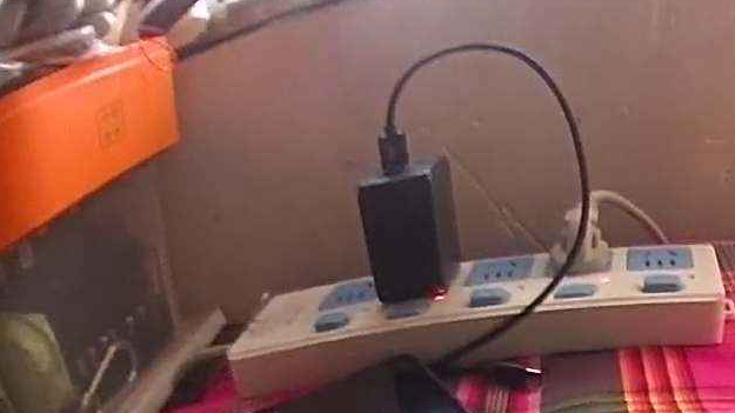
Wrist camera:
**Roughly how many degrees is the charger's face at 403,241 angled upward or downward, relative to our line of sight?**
20° down

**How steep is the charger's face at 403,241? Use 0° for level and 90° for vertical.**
89°

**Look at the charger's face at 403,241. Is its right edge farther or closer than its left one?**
Closer

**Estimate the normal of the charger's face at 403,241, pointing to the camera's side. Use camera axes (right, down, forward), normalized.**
[-0.24, 0.29, -0.93]

